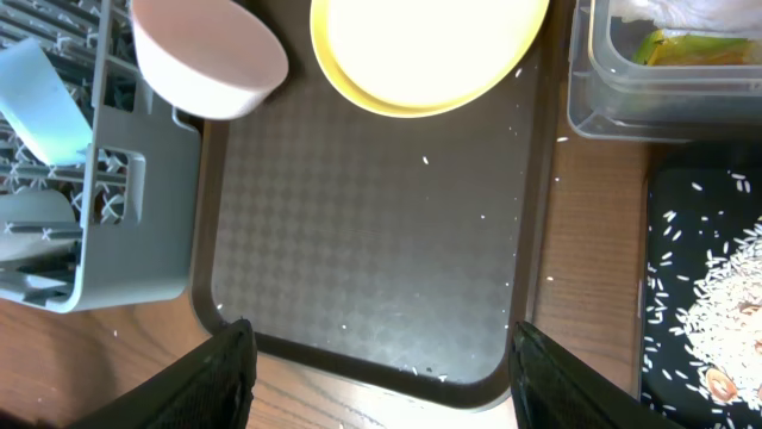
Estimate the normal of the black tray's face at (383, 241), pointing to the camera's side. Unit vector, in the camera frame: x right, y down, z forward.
[-0.34, -0.03, -0.94]
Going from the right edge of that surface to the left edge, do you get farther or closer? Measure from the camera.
farther
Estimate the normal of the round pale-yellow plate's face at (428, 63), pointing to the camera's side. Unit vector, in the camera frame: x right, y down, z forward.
[-0.33, -0.03, -0.94]
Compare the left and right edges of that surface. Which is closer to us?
the right edge
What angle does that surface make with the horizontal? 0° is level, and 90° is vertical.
1°
